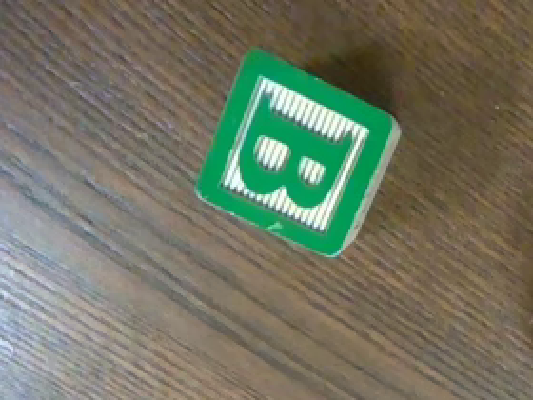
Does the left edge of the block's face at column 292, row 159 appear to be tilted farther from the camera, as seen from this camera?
yep
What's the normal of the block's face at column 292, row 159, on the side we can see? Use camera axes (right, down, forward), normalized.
(-0.26, 0.07, -0.96)
